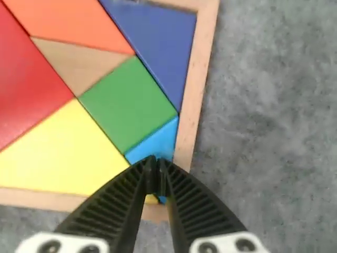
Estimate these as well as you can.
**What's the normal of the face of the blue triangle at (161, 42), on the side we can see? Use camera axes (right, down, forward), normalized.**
[0.04, 0.13, -0.99]

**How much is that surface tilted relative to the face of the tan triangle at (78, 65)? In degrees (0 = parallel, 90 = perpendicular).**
1 degree

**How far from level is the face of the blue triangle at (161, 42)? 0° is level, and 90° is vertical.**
2 degrees

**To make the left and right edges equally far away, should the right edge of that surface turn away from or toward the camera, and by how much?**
turn it 1 degree toward the camera

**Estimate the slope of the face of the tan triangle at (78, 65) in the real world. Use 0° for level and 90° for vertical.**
3 degrees

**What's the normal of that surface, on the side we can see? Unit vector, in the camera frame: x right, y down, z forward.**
[0.03, 0.13, -0.99]

